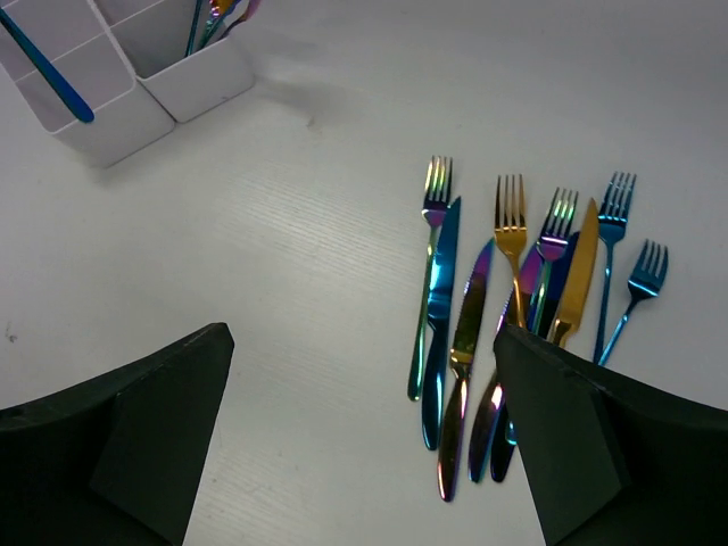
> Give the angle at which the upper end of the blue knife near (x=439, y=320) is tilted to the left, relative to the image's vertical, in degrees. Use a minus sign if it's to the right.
-5
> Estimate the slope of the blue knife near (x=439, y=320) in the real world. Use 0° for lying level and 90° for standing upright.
0 degrees
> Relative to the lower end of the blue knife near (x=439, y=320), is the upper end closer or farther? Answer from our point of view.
Farther
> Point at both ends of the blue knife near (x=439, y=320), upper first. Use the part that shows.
(x=449, y=197) and (x=428, y=449)
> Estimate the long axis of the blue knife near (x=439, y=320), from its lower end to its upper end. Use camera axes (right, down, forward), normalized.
[0.12, -0.97, 0.23]
